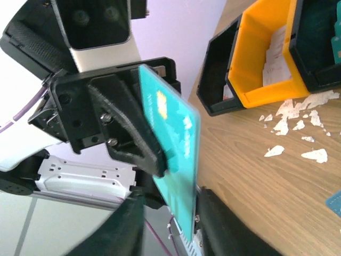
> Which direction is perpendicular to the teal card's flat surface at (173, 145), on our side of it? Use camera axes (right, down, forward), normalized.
(-0.88, 0.28, -0.38)
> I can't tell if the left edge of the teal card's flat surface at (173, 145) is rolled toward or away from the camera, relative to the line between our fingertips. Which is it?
Away
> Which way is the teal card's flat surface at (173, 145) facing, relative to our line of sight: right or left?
Left
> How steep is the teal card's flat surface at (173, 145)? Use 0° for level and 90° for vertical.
34 deg
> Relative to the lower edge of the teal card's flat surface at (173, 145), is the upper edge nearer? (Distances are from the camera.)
Yes
